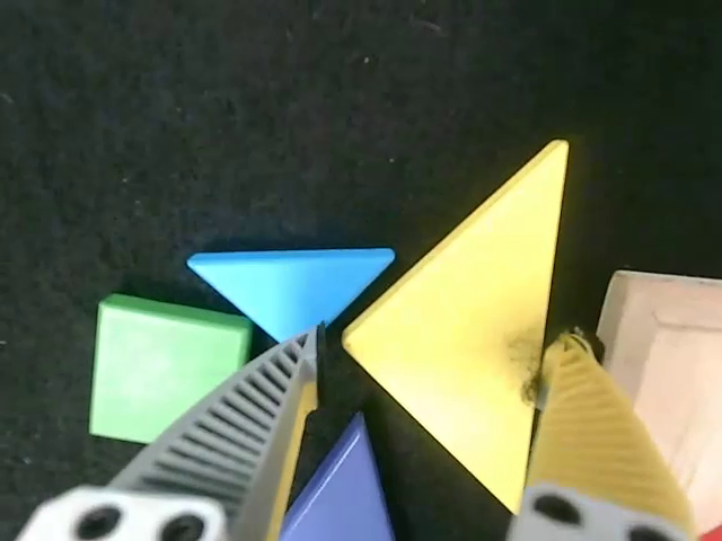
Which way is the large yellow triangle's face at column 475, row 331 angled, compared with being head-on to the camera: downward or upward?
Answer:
down
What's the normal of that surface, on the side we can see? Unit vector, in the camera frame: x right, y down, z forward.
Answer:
[0.04, 0.27, -0.96]
